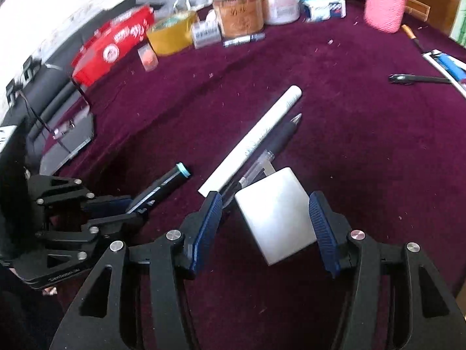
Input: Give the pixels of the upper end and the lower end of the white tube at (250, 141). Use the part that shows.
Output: (298, 87) and (203, 196)
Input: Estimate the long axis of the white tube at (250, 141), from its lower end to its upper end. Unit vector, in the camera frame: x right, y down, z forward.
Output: x=0.64, y=-0.75, z=0.16
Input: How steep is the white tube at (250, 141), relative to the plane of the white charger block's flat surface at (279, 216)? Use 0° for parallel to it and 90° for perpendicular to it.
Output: 0°
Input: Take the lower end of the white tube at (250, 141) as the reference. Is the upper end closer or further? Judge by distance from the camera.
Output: Further
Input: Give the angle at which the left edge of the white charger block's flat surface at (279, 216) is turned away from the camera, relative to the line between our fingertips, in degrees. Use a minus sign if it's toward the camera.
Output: 8
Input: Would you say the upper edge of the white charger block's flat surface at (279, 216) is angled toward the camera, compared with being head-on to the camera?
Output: No
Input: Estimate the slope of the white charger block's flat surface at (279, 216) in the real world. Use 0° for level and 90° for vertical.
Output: 1°
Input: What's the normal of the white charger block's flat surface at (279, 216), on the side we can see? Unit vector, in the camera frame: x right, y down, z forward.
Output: x=-0.26, y=-0.41, z=-0.88
